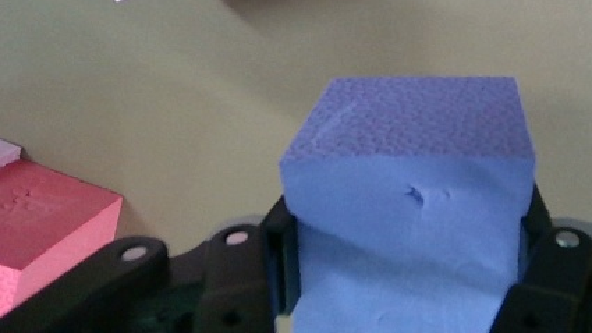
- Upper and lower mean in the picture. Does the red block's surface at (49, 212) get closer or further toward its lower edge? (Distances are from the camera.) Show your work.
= Normal (right, down, forward): x=0.21, y=-0.82, z=-0.53
Result: Closer.
